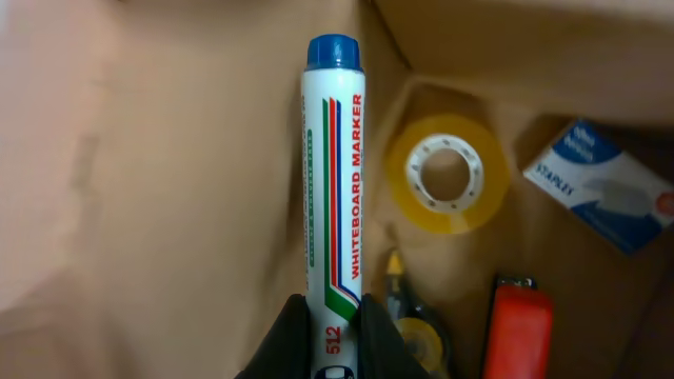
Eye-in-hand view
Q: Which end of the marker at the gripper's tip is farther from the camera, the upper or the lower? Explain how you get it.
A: Ends: lower (329, 378); upper (337, 35)
Axis, upper to lower (right, down, forward): x=-0.02, y=0.99, z=0.12
Result: the lower end
